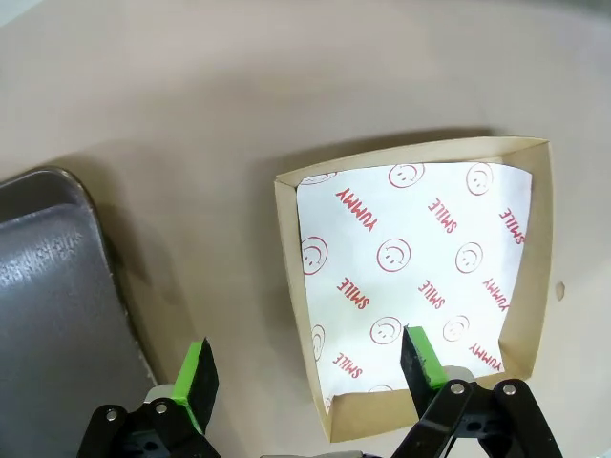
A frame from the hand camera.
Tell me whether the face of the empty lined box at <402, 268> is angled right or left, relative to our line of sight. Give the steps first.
Normal (right, down, forward): [0.08, 0.26, -0.96]
Result: Right

